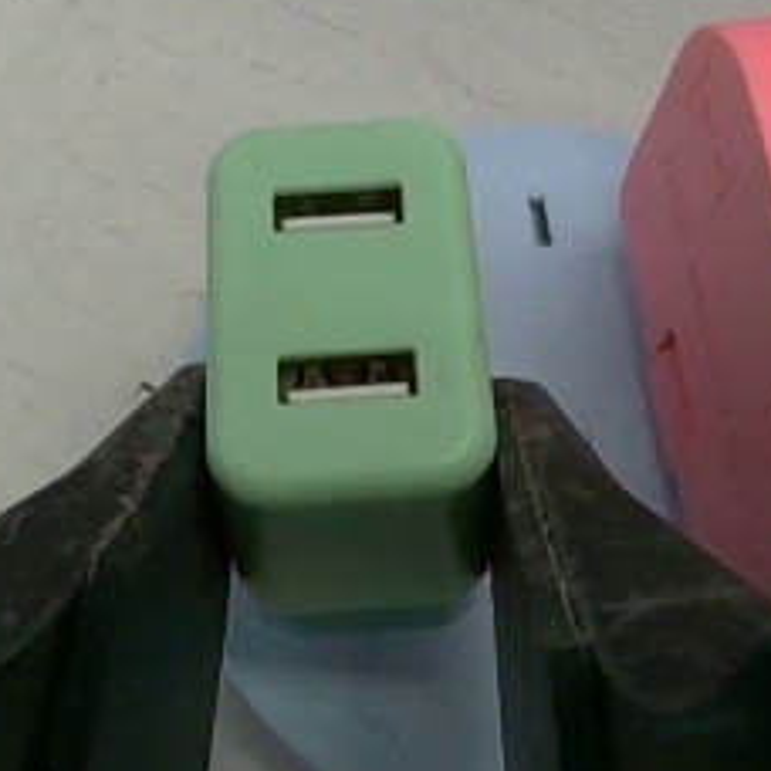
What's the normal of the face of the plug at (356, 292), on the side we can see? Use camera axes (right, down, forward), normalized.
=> x=-0.03, y=-0.40, z=-0.92
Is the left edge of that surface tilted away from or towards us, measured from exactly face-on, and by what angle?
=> away by 3 degrees
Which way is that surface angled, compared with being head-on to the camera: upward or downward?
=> up
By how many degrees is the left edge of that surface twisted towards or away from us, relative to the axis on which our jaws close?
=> 0 degrees
